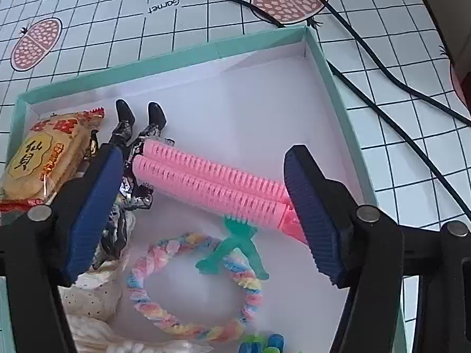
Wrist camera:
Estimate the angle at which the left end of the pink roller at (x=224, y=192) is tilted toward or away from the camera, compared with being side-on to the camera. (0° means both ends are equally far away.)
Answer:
10 degrees away
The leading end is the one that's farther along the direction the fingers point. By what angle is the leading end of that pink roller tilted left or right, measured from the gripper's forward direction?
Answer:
65 degrees left
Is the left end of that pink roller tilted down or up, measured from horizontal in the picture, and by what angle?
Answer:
22 degrees up
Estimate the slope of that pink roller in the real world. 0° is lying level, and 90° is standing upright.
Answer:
4 degrees
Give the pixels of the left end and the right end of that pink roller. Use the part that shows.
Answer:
(x=136, y=153) and (x=314, y=224)
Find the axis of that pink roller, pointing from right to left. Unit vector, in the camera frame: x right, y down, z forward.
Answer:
(-0.92, -0.36, 0.15)
